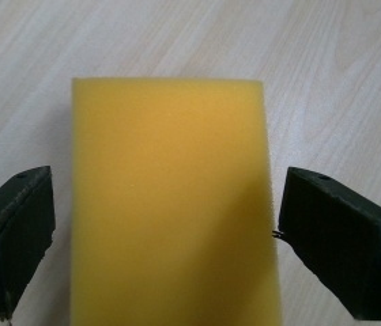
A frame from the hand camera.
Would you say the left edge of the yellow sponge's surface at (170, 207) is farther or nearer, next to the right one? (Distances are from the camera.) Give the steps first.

Normal (right, down, forward): [0.23, -0.11, -0.97]
Result: nearer

